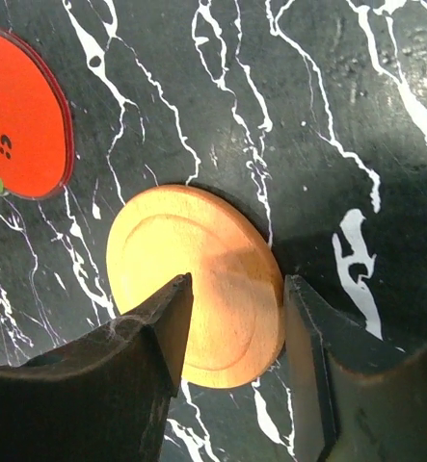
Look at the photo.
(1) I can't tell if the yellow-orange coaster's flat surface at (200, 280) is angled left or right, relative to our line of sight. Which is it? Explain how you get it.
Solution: Normal (right, down, forward): [-0.56, 0.26, -0.78]
Result: Left
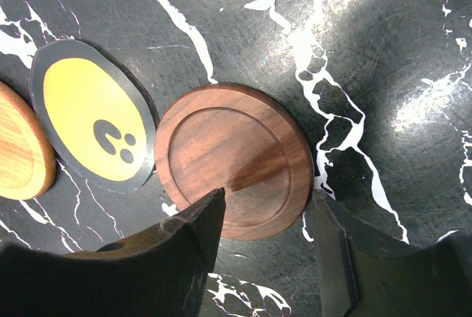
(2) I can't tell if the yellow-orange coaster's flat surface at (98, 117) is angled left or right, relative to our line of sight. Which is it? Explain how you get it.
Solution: Normal (right, down, forward): [-0.37, 0.38, -0.85]
Result: Left
